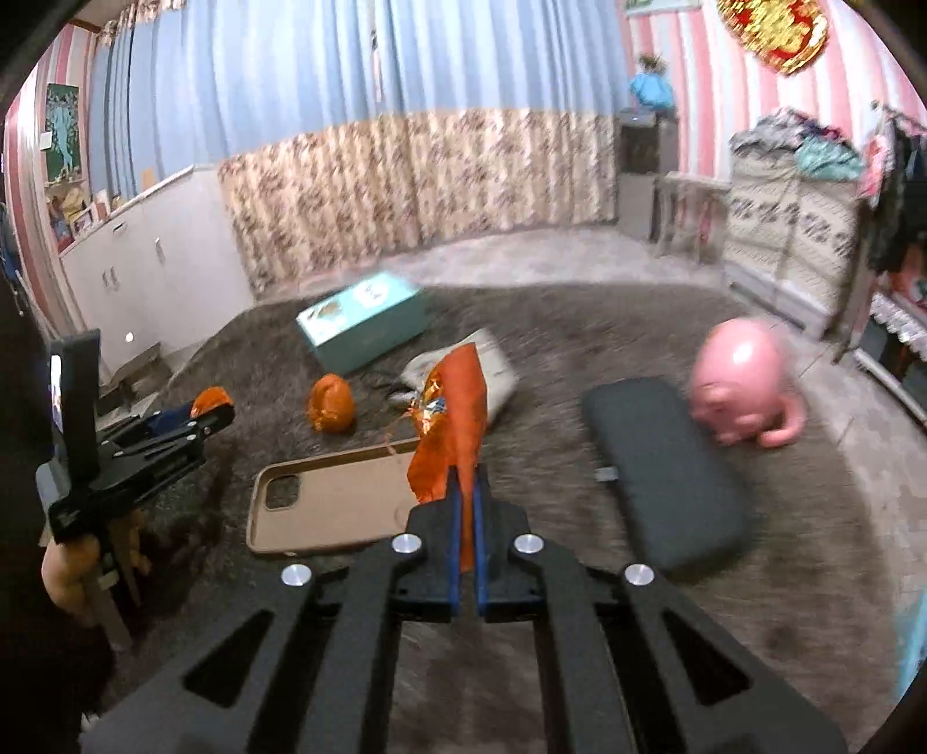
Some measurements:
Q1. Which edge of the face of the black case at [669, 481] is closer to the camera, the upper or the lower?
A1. the lower edge

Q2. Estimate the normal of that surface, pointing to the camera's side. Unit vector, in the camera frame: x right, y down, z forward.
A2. x=-0.17, y=-0.77, z=-0.61

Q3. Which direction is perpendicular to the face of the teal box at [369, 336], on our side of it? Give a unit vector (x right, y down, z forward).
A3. x=0.61, y=0.47, z=-0.64

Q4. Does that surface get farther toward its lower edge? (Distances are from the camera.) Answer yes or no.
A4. yes

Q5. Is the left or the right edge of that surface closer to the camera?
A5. the left edge

